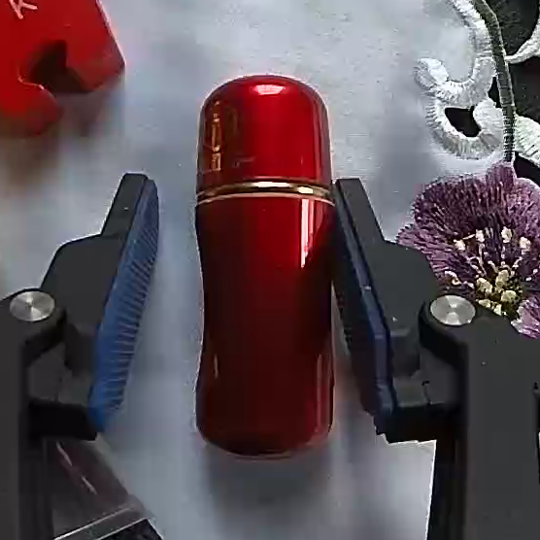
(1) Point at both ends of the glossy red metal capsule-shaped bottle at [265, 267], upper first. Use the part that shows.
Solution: [263, 76] and [265, 457]
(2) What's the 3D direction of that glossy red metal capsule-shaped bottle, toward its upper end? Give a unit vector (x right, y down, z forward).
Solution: [-0.01, -1.00, 0.02]
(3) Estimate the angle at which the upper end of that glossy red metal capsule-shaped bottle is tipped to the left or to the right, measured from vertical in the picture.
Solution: 0°.
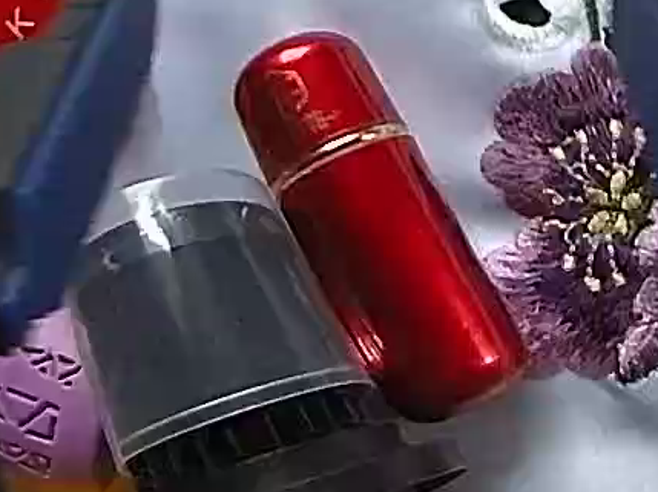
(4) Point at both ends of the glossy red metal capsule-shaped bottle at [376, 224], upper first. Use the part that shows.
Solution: [281, 40] and [476, 402]
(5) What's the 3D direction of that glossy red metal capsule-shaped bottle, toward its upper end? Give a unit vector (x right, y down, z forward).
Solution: [-0.43, -0.89, 0.13]
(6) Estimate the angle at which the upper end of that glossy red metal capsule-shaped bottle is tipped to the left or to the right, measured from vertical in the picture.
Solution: Left by 28°.
